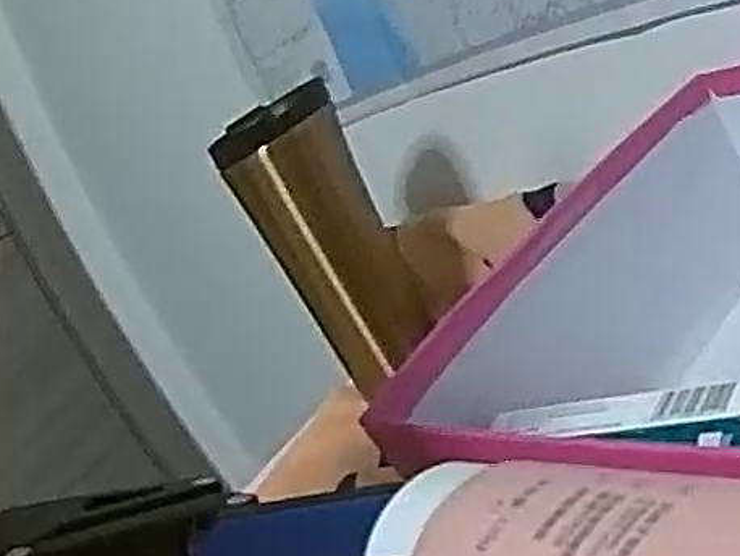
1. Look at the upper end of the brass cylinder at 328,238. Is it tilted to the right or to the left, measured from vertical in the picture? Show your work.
Ends: upper 263,102; lower 401,370
Result: To the left.
